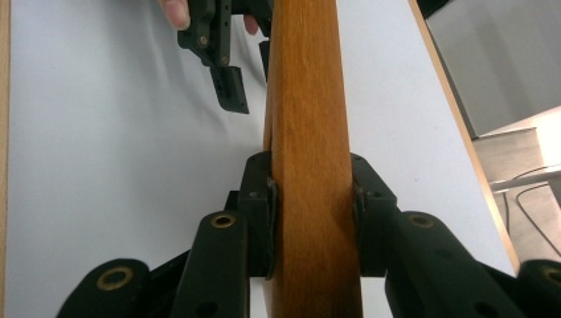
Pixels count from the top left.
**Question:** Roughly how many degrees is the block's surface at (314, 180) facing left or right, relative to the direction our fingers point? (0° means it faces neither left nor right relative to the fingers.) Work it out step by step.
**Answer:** Normal (right, down, forward): (0.14, -0.25, -0.96)
Fingers: (-0.01, -0.31, 0.95)
Result: Right by 9°

